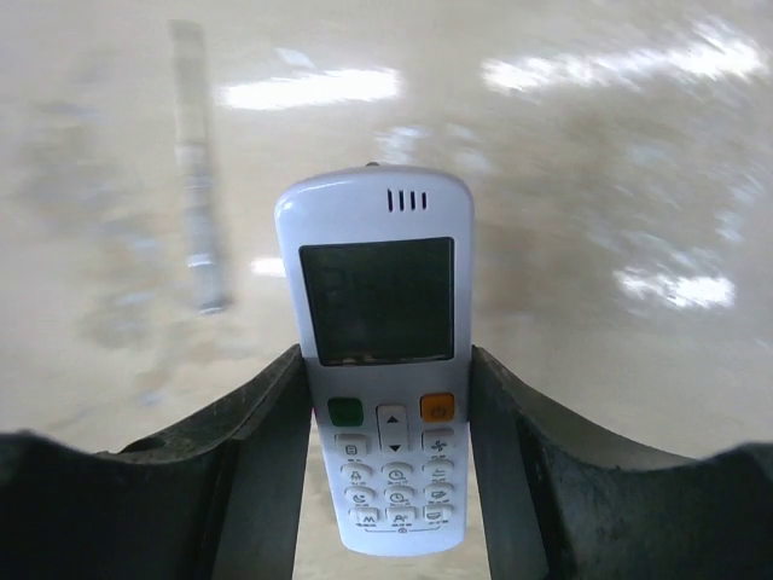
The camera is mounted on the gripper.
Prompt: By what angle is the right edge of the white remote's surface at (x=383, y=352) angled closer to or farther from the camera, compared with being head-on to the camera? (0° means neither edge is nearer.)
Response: Closer by 2°

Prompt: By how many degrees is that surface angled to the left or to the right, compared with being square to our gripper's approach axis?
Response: 0°

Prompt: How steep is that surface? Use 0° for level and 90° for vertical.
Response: 22°

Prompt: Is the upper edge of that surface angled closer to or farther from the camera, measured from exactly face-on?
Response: Closer

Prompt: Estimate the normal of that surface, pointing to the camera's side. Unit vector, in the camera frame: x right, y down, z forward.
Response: (-0.03, 0.45, -0.89)

